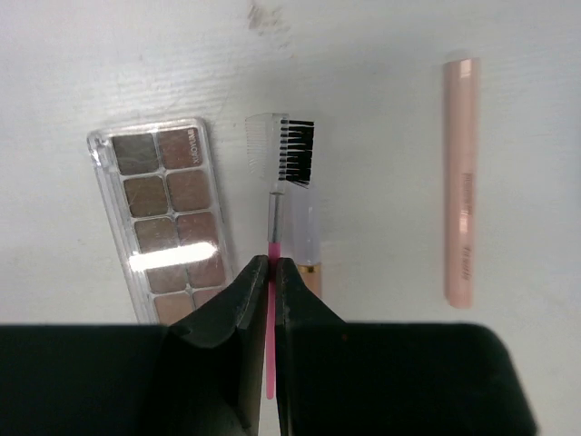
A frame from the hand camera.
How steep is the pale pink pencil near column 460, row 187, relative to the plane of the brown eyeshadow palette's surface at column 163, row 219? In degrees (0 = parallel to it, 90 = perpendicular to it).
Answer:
0°
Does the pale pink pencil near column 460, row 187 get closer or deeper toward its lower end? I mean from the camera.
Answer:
deeper
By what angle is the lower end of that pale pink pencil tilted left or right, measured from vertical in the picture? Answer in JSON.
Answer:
{"direction": "left", "degrees": 1}
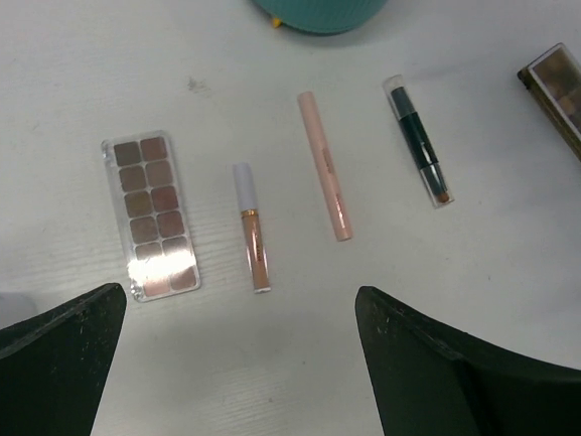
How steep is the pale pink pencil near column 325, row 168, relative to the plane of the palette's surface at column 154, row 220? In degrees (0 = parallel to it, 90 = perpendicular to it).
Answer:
0°
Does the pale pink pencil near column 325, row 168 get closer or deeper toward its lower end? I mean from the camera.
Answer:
closer
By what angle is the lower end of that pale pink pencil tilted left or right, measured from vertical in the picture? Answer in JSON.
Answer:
{"direction": "right", "degrees": 15}
